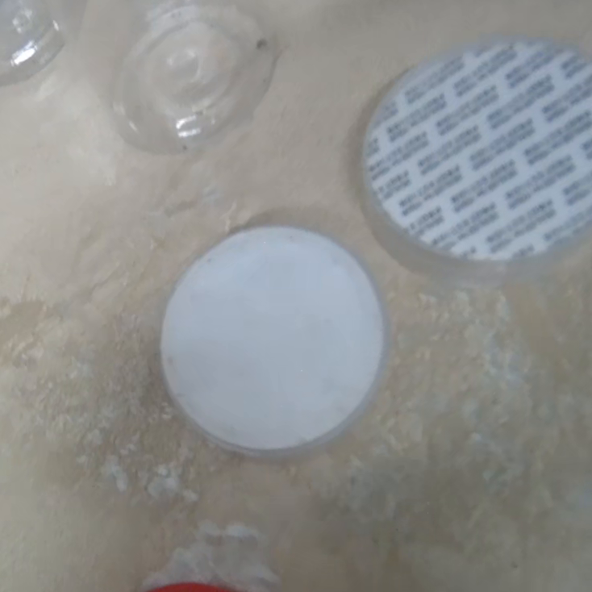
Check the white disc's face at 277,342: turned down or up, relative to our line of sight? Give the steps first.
Normal (right, down, forward): x=-0.07, y=-0.40, z=-0.91
Result: Up
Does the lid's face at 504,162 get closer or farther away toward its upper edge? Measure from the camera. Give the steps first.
Normal (right, down, forward): x=-0.09, y=-0.37, z=-0.92
Result: Farther away
